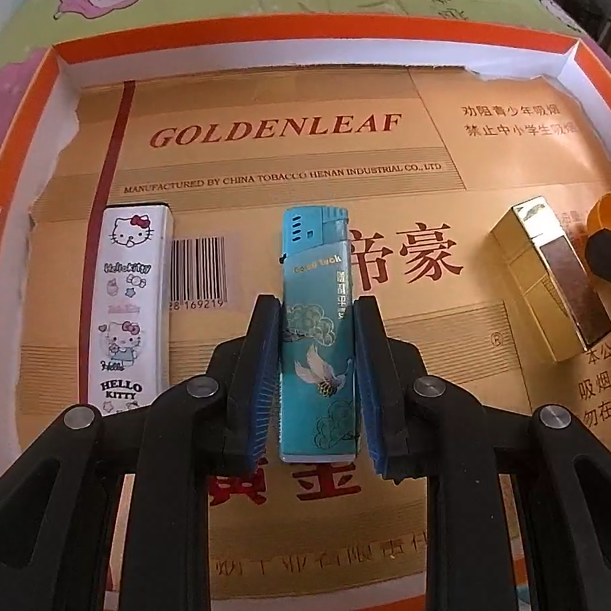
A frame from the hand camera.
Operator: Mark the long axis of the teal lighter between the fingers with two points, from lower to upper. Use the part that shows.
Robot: x=318, y=462 and x=314, y=206
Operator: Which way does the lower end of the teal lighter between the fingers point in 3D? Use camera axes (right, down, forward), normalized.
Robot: x=0.01, y=0.95, z=-0.31
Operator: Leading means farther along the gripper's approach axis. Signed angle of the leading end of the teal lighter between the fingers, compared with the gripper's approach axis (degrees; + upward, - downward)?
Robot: 42
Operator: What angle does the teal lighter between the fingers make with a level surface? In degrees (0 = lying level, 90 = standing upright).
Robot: 2 deg
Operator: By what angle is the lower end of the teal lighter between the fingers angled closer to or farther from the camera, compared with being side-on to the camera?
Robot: closer by 16 deg
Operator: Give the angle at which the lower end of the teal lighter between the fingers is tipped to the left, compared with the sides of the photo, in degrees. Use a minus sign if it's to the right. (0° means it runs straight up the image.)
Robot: -1
